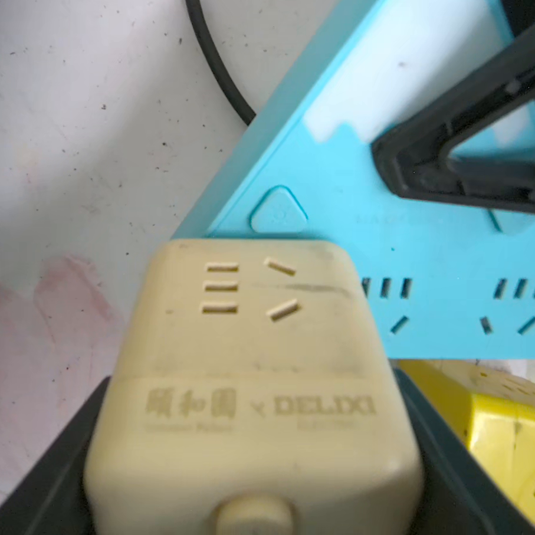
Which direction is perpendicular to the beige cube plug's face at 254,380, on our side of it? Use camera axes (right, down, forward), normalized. x=0.04, y=-0.76, z=-0.65
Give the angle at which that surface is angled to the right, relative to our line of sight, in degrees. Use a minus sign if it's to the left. 2
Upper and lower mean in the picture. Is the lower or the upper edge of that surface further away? upper
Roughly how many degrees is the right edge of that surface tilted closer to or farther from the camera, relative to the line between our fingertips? farther by 1°
